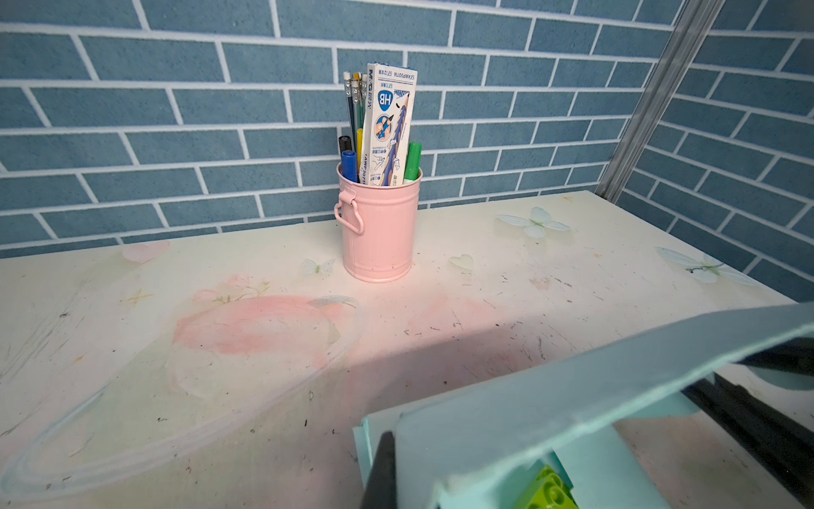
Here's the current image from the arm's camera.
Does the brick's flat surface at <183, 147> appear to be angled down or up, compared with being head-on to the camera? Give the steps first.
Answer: Normal (right, down, forward): [0.33, 0.55, -0.77]
Result: Down
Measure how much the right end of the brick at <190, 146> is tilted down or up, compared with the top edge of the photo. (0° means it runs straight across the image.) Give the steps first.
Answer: Ends: right <241, 145>; left <131, 148>
Result: 2 degrees up
